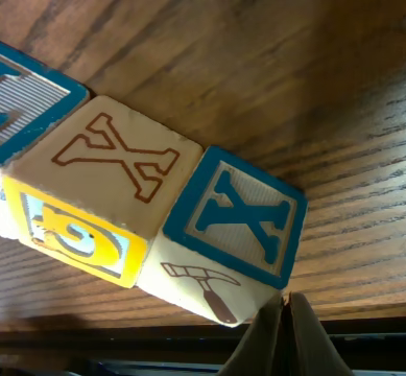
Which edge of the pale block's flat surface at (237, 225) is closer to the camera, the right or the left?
left
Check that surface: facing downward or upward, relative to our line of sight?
up
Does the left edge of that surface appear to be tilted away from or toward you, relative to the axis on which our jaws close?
toward
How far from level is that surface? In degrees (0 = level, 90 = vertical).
82°
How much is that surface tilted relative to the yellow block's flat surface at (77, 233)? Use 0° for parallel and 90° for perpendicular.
78°
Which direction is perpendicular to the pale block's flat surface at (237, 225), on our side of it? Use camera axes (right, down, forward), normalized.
[0.23, -0.45, -0.86]
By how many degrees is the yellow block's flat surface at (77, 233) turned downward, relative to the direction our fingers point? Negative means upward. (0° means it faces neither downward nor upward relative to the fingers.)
16
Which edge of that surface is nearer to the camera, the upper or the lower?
upper
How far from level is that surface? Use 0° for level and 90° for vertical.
4°
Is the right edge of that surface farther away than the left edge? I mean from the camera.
nope
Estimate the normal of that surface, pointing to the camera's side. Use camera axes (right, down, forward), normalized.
[-0.36, 0.64, -0.68]
